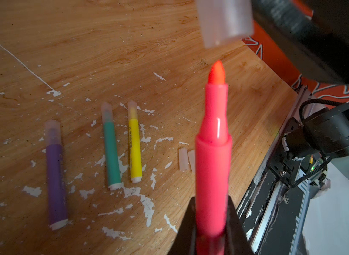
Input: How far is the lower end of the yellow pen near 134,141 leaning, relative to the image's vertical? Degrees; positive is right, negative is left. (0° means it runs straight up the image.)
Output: 3
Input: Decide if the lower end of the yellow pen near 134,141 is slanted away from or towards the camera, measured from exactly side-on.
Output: towards
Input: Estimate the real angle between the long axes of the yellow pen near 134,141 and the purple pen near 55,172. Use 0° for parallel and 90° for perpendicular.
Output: 9 deg
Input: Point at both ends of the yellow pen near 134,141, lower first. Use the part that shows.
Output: 136,182 and 132,100
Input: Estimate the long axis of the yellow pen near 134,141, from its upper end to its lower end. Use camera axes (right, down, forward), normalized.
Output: x=0.16, y=0.89, z=-0.42
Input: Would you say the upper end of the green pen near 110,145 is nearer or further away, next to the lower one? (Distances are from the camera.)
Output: further away
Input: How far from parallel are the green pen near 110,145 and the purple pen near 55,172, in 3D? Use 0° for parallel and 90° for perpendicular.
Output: 4 deg
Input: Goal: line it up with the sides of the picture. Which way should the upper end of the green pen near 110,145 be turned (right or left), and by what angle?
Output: turn it 6 deg right
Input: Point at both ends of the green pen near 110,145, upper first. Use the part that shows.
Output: 106,102 and 114,189
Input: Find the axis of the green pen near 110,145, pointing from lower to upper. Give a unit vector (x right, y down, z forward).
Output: x=-0.26, y=-0.88, z=0.40
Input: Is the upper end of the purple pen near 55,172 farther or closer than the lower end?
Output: farther
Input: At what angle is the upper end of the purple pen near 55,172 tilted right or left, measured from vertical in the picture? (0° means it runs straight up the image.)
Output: 3 deg left
